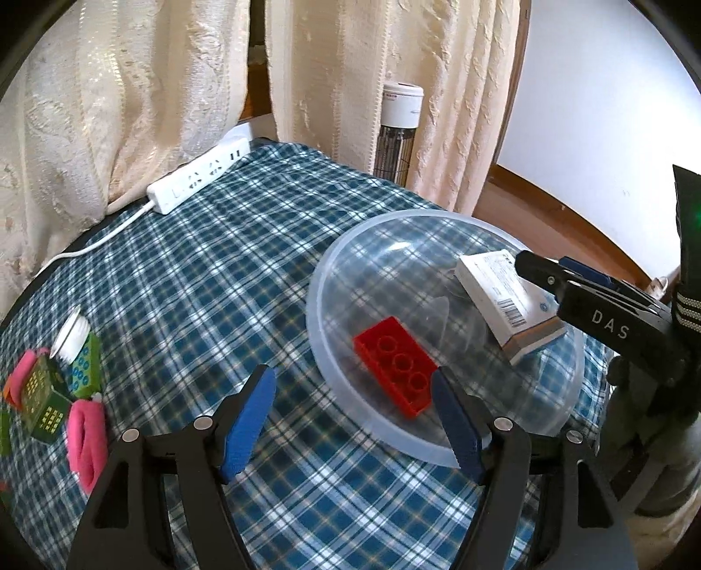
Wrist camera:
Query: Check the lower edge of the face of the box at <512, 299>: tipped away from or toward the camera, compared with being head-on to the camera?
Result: toward
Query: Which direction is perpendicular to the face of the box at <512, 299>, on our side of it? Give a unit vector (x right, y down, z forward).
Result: x=0.04, y=-0.65, z=-0.76
